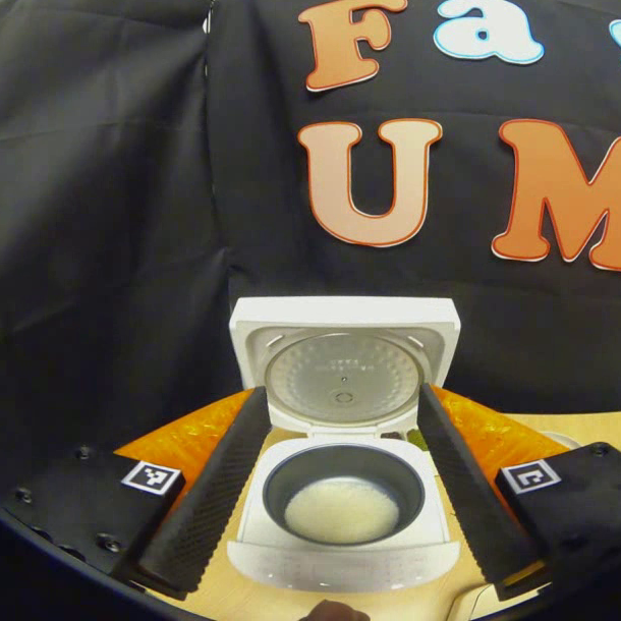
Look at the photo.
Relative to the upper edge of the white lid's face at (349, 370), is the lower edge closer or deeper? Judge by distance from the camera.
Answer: deeper
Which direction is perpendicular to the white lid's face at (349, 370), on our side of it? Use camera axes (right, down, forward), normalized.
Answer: x=-0.12, y=0.60, z=-0.79
